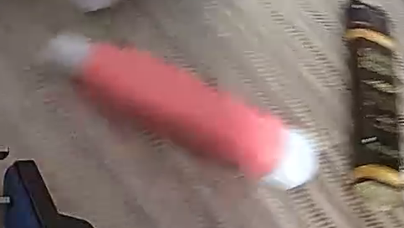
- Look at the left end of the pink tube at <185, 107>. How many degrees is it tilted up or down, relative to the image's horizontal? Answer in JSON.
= {"direction": "up", "degrees": 27}
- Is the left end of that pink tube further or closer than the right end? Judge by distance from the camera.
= closer
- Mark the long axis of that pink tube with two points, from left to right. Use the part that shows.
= <51, 41> and <313, 176>
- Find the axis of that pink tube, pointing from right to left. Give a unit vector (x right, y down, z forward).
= x=-0.87, y=-0.43, z=-0.23
